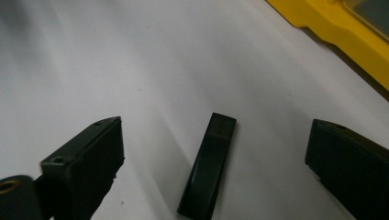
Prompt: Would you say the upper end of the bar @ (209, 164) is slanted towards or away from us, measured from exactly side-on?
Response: Away

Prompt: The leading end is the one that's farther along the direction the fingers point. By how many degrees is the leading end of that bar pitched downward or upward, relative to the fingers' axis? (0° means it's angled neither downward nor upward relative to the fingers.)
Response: Up by 50°

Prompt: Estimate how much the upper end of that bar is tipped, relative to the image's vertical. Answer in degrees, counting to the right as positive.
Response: 16

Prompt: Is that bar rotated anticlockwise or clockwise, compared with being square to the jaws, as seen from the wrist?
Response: Clockwise

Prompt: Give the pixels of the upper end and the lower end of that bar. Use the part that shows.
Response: (223, 115) and (193, 219)

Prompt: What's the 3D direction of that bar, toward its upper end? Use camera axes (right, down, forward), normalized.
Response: [0.30, -0.88, 0.37]

